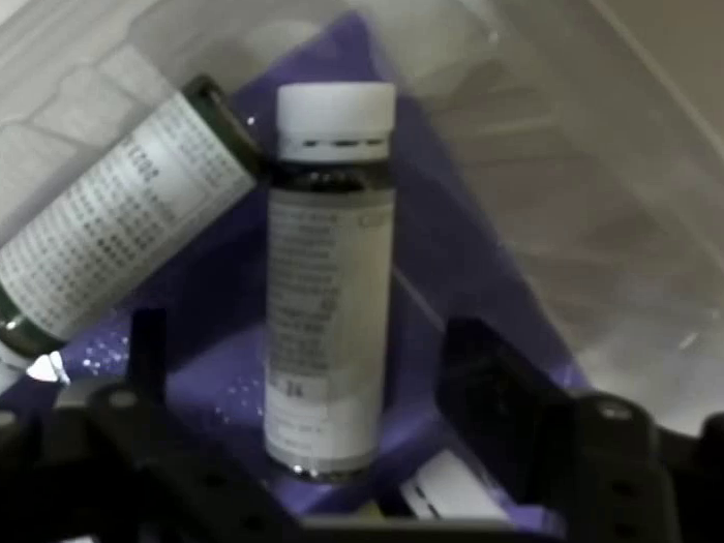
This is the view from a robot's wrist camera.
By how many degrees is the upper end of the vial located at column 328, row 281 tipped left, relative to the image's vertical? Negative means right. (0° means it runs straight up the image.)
-1
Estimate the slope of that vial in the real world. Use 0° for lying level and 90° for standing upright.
3°
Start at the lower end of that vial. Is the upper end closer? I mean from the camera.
Yes
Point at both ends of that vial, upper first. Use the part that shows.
column 333, row 83 and column 324, row 481
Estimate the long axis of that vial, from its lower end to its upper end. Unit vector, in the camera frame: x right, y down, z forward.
(0.03, -0.97, -0.24)
